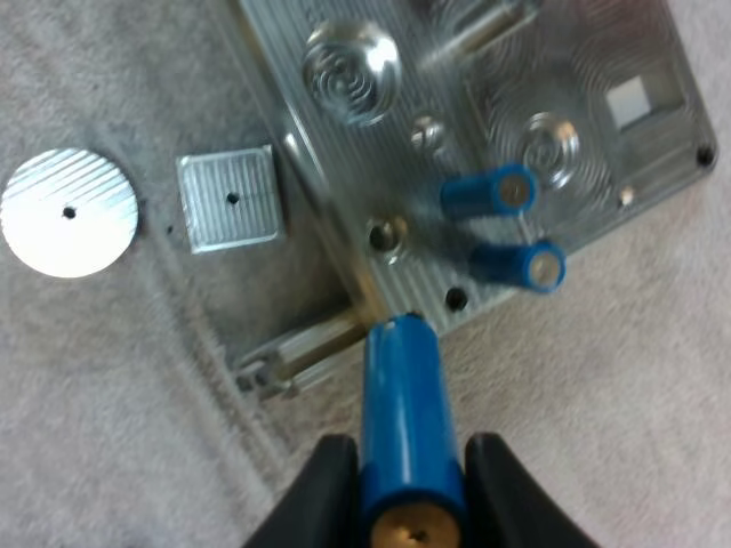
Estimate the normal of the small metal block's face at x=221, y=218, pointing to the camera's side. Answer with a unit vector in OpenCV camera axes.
(0.29, 0.04, -0.96)

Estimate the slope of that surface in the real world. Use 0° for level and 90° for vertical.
0 deg

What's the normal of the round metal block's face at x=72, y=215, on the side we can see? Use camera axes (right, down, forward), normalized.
(0.29, 0.03, -0.96)

